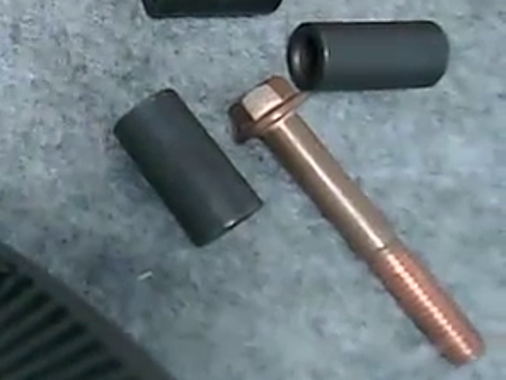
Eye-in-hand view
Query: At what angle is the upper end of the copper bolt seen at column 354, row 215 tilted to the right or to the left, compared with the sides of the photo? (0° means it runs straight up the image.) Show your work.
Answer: Ends: upper column 250, row 90; lower column 472, row 359
Result: 40° to the left
